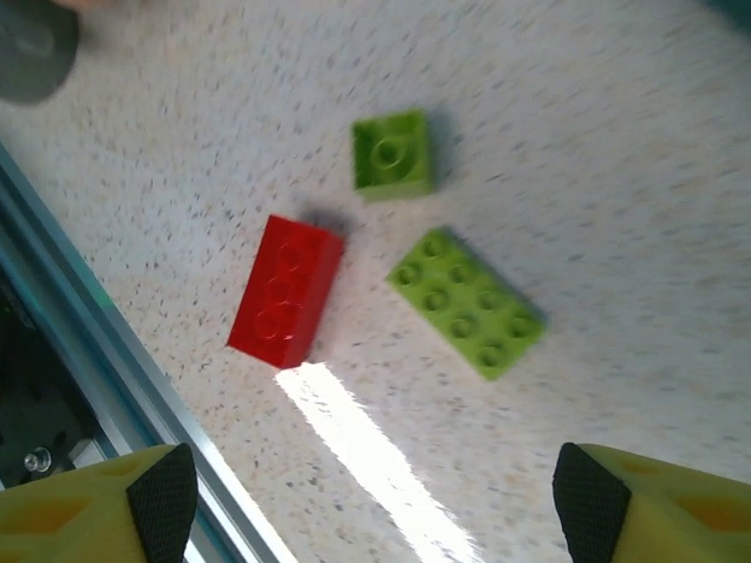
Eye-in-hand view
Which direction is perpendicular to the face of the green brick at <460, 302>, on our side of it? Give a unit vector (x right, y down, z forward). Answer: [-0.27, -0.12, -0.95]
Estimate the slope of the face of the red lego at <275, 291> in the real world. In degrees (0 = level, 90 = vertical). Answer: 3 degrees.
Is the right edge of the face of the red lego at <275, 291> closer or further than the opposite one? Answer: Closer.
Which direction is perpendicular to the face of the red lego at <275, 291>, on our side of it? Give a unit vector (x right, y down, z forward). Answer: [-0.25, -0.08, -0.96]
